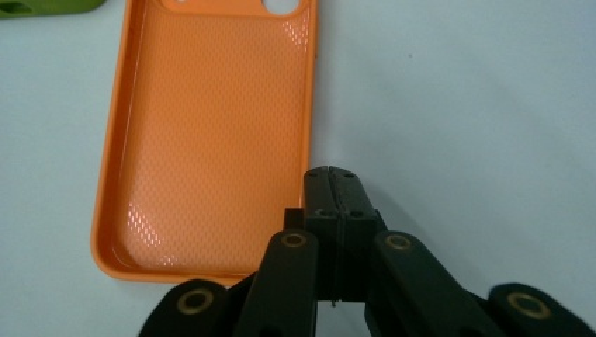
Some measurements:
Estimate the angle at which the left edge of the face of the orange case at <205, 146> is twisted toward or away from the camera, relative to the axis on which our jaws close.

2° away from the camera.

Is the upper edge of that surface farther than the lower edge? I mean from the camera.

Yes.

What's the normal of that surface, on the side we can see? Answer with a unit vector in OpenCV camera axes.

(-0.03, -0.16, -0.99)

